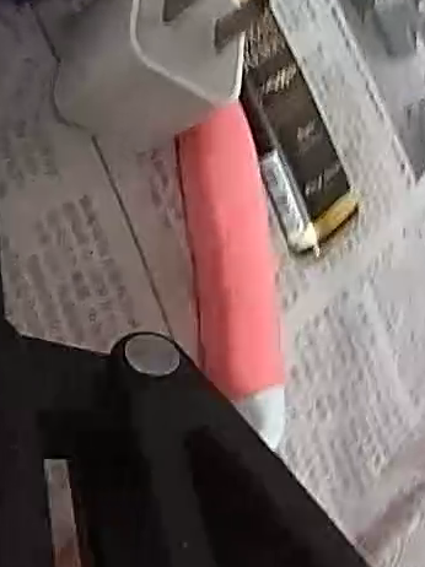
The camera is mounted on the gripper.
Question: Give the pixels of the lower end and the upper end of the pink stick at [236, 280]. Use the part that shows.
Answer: [251, 451] and [203, 112]

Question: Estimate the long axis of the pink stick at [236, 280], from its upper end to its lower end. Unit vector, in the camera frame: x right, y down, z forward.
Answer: (0.21, 0.98, -0.04)

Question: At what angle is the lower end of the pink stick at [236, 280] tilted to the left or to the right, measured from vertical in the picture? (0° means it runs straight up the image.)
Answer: Right by 8 deg

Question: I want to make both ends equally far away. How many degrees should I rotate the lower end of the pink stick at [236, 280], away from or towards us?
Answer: Turn it away from us by 2 deg

